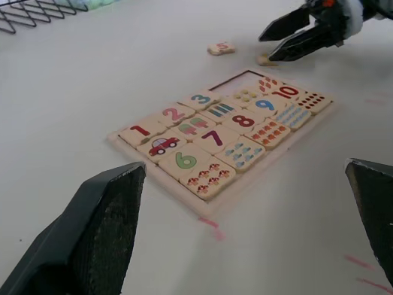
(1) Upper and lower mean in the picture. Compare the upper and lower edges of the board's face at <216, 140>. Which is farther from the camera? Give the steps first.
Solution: Normal (right, down, forward): (-0.05, -0.76, -0.65)
Result: The upper edge.
